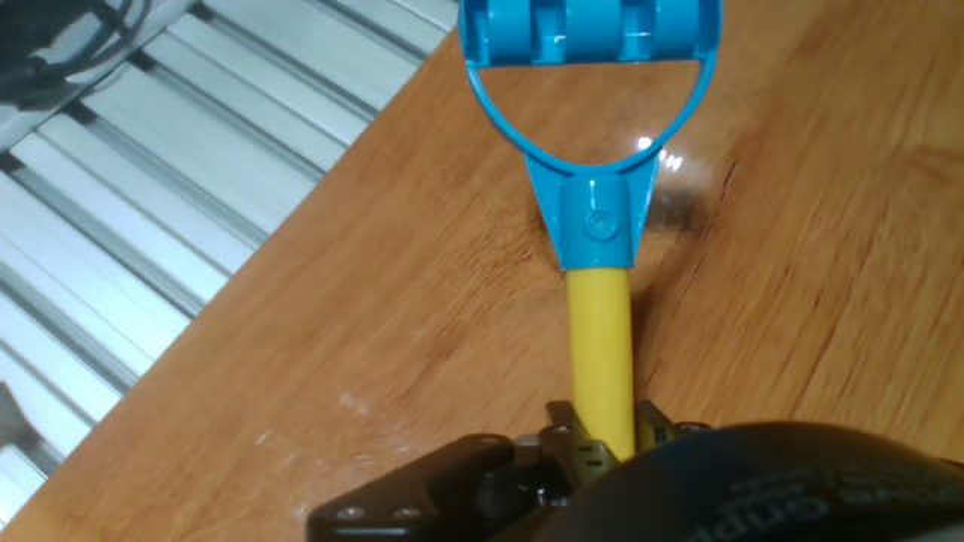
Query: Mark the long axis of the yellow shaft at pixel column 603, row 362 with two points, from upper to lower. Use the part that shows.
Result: column 593, row 268 and column 613, row 460
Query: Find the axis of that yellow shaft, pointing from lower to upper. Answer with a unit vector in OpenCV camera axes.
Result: (-0.09, -0.99, 0.07)
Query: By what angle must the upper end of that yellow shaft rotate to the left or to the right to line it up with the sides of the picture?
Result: Turn it 6 degrees to the right.
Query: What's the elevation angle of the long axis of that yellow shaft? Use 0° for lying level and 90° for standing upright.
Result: 18 degrees.
